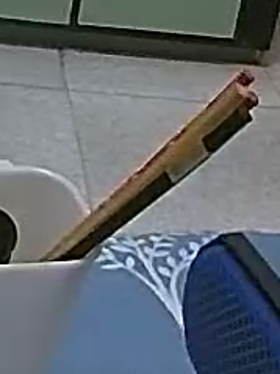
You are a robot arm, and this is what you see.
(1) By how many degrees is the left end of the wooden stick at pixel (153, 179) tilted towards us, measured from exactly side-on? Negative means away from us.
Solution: -31
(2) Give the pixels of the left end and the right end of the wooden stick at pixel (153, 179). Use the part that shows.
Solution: (45, 268) and (257, 85)
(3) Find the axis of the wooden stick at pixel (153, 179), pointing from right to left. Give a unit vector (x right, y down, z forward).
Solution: (-0.66, 0.55, 0.51)
